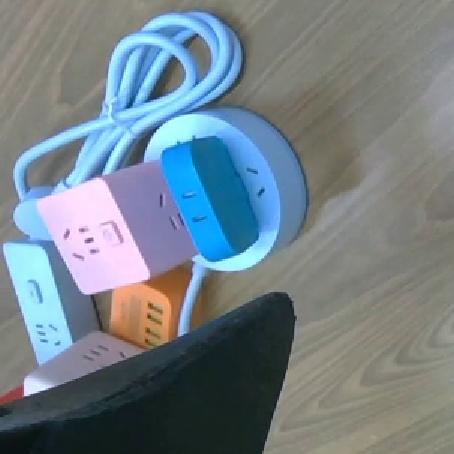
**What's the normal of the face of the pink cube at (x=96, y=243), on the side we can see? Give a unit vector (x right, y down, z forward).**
x=-0.61, y=0.33, z=-0.72

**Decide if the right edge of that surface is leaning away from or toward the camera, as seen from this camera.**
Toward the camera

